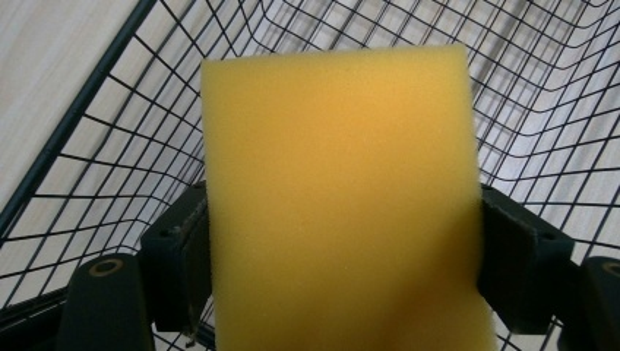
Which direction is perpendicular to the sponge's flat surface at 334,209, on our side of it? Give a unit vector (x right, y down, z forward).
(0.03, 0.00, -1.00)

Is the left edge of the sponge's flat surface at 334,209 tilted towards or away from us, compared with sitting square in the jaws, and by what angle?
2 degrees towards us

